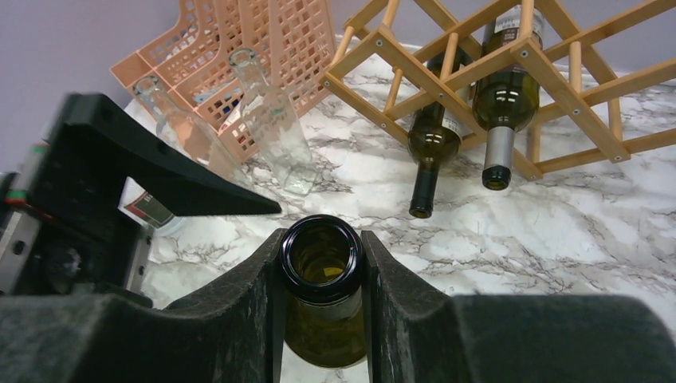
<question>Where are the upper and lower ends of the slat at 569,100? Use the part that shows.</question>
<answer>518,43 and 623,161</answer>
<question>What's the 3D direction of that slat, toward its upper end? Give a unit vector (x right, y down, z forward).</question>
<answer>[-0.79, -0.47, -0.40]</answer>
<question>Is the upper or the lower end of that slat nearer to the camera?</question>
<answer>upper</answer>
